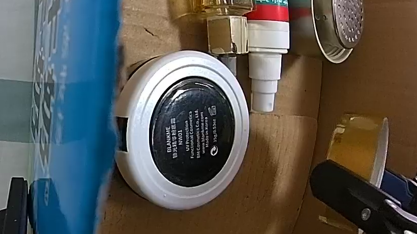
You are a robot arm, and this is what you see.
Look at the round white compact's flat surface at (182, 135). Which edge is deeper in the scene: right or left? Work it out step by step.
Normal (right, down, forward): x=0.63, y=0.06, z=-0.78
Result: Right.
